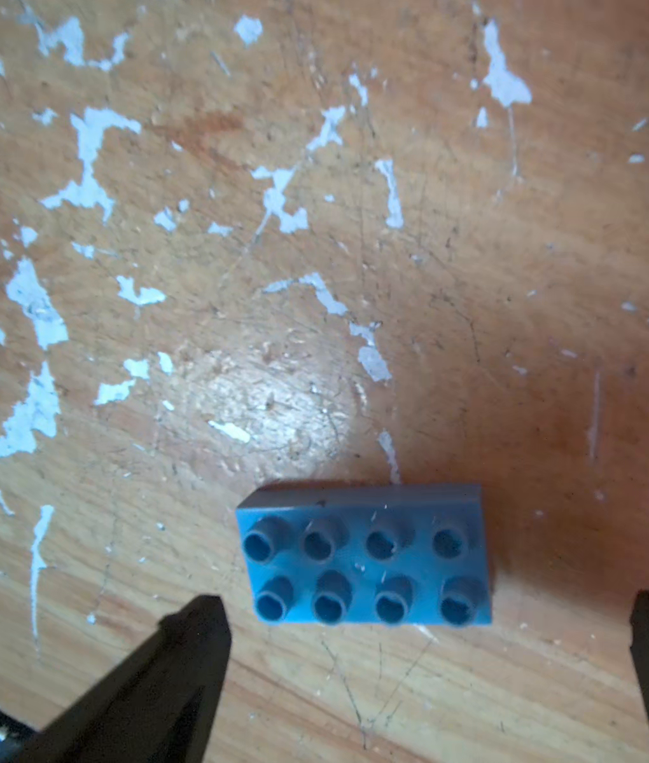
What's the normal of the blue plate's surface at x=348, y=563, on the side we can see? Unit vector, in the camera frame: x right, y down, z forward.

[-0.39, 0.22, -0.89]

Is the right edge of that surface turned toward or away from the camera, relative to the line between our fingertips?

Toward the camera

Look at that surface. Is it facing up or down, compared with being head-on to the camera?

Down

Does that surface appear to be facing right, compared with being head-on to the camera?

No

